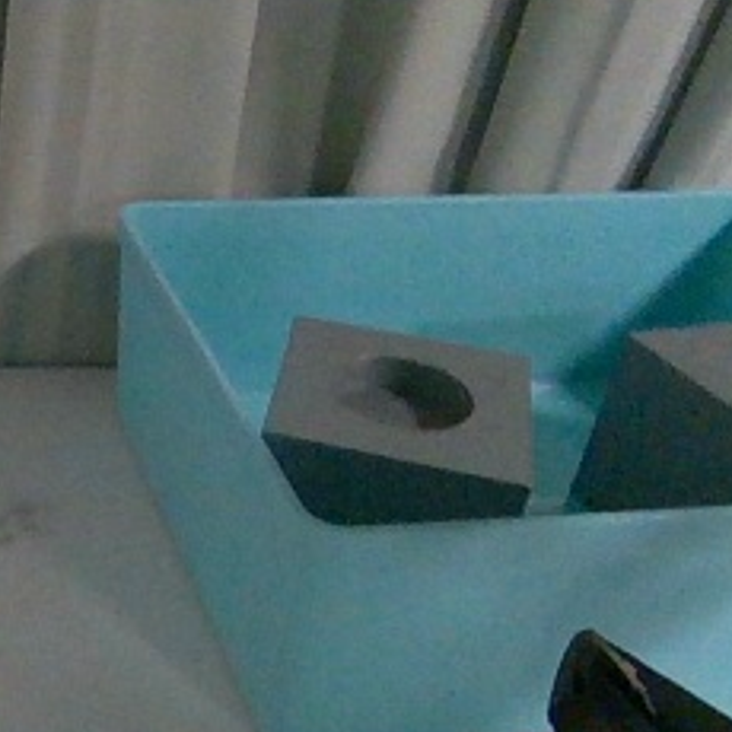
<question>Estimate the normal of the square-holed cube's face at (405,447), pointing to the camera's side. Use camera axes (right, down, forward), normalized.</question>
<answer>x=0.16, y=-0.85, z=-0.50</answer>
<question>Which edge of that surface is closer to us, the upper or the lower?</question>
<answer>the lower edge</answer>
